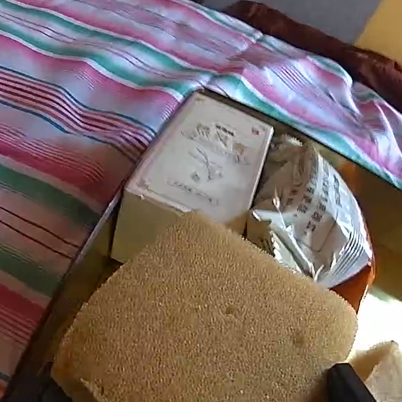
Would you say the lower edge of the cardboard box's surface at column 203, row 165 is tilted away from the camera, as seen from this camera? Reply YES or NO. NO
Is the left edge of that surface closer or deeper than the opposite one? Closer
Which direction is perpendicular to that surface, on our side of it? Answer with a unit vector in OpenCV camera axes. x=0.32, y=-0.66, z=-0.68
